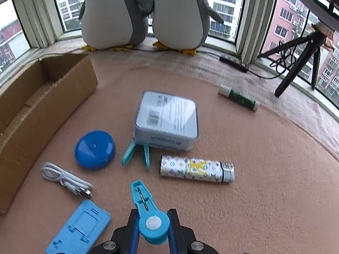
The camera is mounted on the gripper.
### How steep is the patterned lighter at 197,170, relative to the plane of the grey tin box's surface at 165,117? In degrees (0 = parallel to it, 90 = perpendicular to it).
9 deg

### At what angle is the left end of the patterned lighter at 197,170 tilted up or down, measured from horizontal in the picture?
Up by 9 deg

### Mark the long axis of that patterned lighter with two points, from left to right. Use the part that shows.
159,164 and 234,176

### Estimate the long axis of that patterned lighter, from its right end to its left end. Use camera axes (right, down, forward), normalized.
(-0.99, -0.13, 0.04)

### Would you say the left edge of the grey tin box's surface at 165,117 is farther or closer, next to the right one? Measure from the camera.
Closer

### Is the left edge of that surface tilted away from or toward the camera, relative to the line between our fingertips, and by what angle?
Toward by 8 deg

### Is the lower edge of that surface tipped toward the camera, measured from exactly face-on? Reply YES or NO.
YES

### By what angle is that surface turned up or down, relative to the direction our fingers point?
Up by 41 deg

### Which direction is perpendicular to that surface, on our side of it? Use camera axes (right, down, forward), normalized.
(0.22, -0.65, -0.73)

